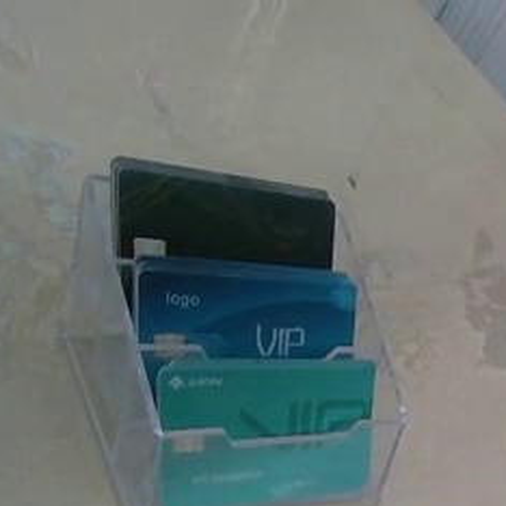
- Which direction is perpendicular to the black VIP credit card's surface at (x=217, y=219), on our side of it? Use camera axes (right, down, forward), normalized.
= (0.42, 0.01, -0.91)
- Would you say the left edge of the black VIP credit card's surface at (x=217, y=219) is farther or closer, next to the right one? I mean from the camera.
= Closer
